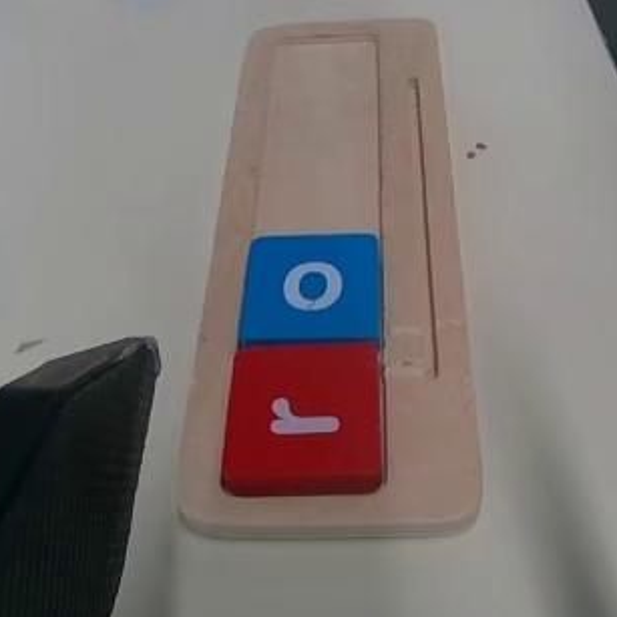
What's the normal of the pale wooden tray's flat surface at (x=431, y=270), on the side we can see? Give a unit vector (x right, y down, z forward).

x=-0.13, y=-0.62, z=-0.78

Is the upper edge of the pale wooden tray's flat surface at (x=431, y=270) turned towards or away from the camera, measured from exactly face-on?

Away from the camera.

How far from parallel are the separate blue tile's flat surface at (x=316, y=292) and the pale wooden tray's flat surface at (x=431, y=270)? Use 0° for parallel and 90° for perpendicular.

1 degree.

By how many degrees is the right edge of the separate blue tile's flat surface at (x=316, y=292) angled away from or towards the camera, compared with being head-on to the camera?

Towards the camera by 8 degrees.

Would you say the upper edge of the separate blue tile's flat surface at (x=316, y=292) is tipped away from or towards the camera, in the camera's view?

Away from the camera.

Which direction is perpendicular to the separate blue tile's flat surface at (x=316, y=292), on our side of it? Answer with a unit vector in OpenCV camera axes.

x=-0.11, y=-0.60, z=-0.79

